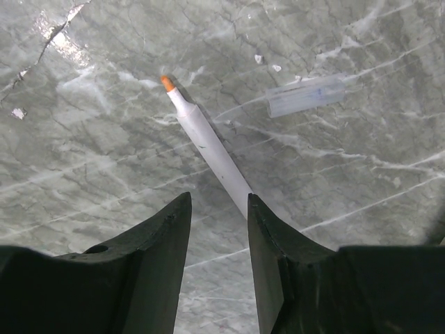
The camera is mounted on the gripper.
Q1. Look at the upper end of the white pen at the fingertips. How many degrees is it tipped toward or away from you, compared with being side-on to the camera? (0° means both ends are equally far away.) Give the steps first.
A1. Ends: upper (161, 76); lower (255, 212)
Axis, lower to upper (right, down, forward): (-0.50, -0.73, -0.46)
Result: 24 degrees toward

